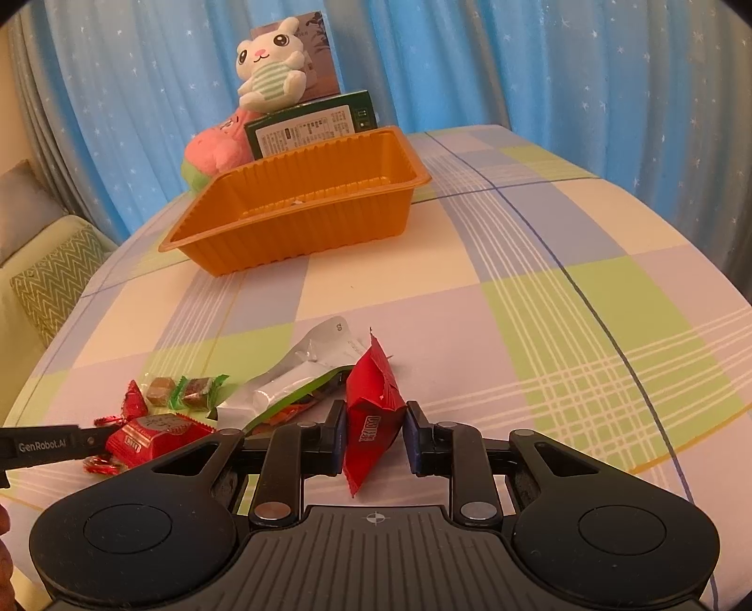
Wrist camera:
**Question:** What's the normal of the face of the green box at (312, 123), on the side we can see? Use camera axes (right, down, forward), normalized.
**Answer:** (0.07, 0.55, -0.83)

